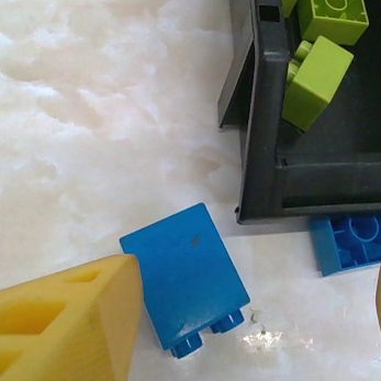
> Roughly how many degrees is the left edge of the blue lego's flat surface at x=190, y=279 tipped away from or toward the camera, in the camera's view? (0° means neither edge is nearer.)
toward by 4°
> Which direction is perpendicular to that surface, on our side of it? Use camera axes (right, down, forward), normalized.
x=0.08, y=-0.32, z=-0.95
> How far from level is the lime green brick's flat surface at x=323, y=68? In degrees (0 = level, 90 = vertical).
1°
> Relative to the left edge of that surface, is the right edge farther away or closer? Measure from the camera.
farther away
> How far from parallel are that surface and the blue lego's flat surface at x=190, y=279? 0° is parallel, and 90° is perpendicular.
2°
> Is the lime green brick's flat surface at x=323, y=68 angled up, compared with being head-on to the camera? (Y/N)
Y
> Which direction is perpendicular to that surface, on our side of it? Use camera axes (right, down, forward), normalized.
x=0.09, y=-0.28, z=-0.95
